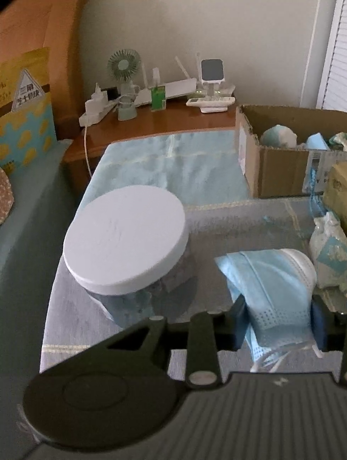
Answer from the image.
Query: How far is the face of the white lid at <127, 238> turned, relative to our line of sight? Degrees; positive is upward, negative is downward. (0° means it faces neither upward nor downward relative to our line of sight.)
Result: 45
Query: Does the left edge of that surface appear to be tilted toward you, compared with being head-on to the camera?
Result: no
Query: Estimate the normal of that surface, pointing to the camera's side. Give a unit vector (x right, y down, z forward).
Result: (-0.17, -0.70, -0.69)
